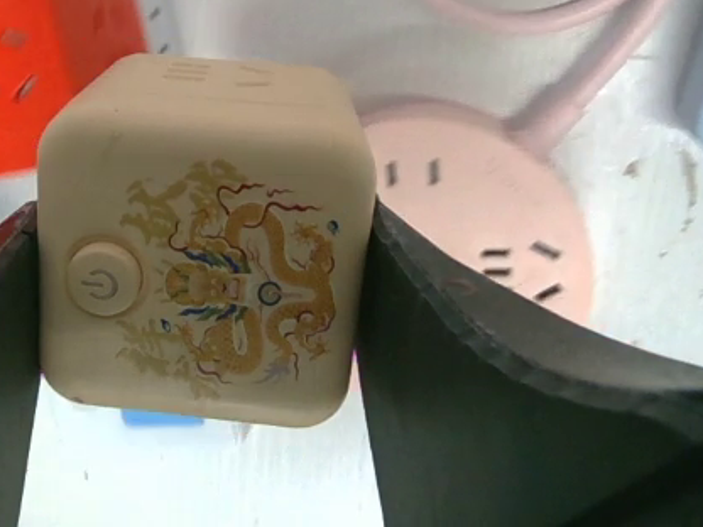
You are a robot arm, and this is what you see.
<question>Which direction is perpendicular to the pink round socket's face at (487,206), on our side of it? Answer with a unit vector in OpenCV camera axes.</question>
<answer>(-0.13, 0.35, -0.93)</answer>
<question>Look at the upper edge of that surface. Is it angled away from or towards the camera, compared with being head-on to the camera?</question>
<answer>towards</answer>
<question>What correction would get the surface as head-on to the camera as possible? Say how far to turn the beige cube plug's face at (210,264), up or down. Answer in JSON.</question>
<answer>{"turn": "up", "degrees": 23}</answer>
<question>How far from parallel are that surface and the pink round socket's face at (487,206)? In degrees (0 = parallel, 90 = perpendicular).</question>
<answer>14°</answer>
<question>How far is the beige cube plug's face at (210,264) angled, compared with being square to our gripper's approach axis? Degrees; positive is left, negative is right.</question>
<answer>5</answer>
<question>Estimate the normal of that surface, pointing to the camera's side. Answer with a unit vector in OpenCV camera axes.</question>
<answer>(0.10, 0.39, -0.91)</answer>
